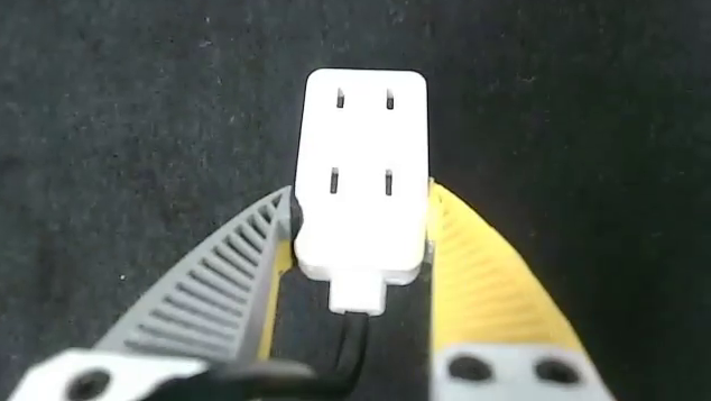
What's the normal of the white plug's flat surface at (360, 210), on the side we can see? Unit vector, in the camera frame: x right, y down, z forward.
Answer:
x=-0.02, y=-0.49, z=-0.87
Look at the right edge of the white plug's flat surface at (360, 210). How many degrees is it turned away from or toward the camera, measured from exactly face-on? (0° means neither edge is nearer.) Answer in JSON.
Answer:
{"direction": "toward", "degrees": 1}
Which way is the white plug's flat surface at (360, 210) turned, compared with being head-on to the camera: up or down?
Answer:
Up.
